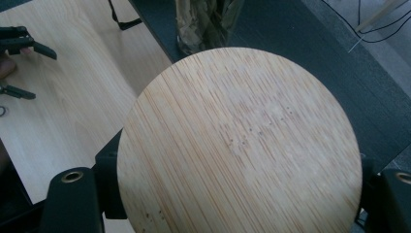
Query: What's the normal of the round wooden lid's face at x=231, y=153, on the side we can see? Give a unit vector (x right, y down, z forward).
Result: (-0.01, -0.19, -0.98)
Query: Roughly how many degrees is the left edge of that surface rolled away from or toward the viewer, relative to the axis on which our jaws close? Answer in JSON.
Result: {"direction": "away", "degrees": 1}
